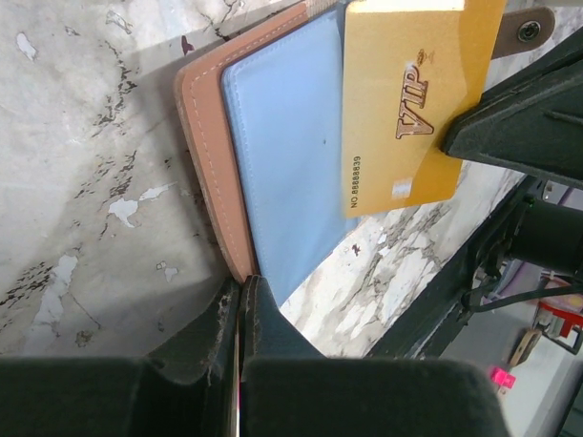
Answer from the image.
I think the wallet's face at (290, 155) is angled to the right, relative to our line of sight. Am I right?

Yes

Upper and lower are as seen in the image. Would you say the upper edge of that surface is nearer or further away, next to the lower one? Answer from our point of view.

Nearer

